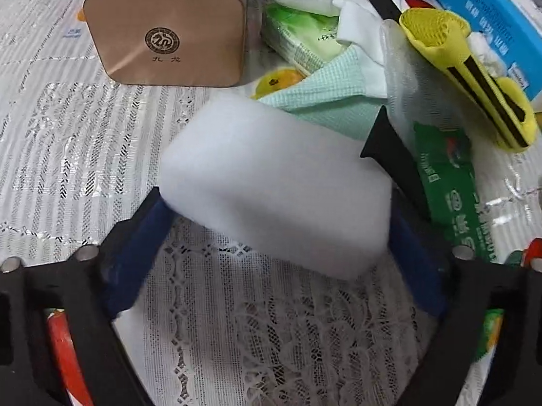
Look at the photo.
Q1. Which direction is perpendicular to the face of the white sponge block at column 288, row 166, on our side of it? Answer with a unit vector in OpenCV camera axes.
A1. x=0.17, y=-0.47, z=-0.87

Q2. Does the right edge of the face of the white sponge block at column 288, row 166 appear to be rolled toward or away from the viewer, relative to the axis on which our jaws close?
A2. away from the viewer

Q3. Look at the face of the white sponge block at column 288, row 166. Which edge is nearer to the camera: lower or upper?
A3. the lower edge

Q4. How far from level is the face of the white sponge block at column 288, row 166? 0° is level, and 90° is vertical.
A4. 11 deg

